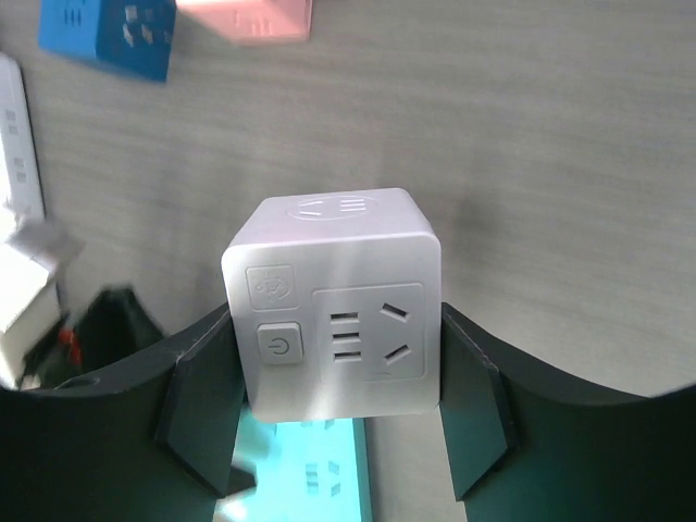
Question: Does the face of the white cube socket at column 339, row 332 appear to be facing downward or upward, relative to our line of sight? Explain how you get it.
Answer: Normal (right, down, forward): x=-0.01, y=0.33, z=-0.94
Result: down

